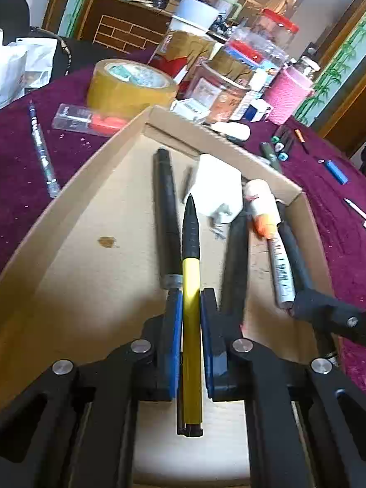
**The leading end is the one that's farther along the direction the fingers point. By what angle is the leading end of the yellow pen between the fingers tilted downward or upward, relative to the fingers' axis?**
up by 30 degrees

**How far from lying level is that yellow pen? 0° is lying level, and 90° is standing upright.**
3 degrees

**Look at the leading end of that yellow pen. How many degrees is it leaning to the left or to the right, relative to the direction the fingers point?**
0 degrees

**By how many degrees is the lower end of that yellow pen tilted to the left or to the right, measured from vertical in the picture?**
0 degrees

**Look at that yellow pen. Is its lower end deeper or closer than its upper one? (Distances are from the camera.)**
closer

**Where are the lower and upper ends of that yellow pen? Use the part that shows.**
(192, 436) and (190, 195)

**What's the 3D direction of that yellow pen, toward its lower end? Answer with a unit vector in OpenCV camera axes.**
x=-0.02, y=0.75, z=-0.66

